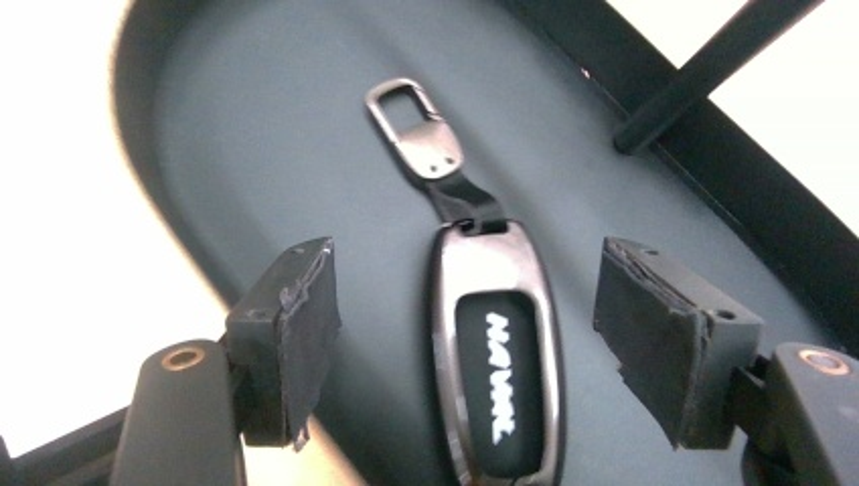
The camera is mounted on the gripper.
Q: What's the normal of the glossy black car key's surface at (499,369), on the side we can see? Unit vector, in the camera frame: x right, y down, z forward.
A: [0.04, -0.22, -0.98]
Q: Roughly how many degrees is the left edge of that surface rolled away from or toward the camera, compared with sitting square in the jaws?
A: 2° toward the camera
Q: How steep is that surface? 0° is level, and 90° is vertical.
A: 3°
